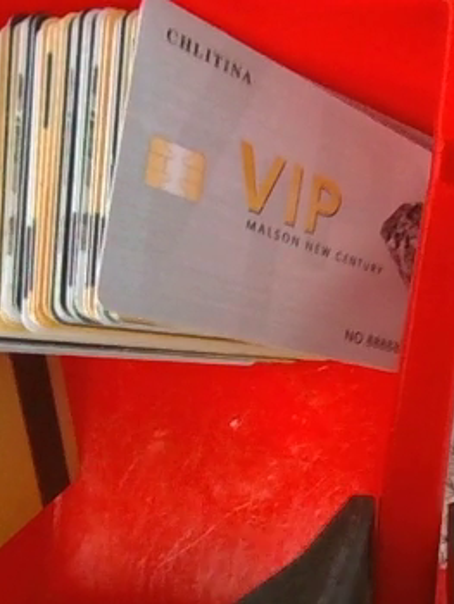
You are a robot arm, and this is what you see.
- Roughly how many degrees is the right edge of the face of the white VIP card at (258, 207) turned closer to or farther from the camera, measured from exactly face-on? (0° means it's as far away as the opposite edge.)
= 33° farther
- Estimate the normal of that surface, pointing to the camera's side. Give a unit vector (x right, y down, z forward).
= x=0.52, y=0.08, z=-0.85
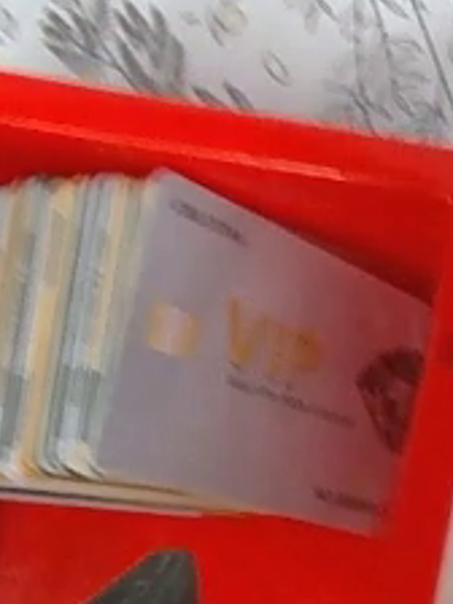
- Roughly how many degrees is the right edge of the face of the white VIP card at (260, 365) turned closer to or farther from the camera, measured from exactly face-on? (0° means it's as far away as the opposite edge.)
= 43° farther
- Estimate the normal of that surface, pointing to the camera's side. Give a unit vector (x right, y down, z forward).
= x=0.66, y=0.02, z=-0.75
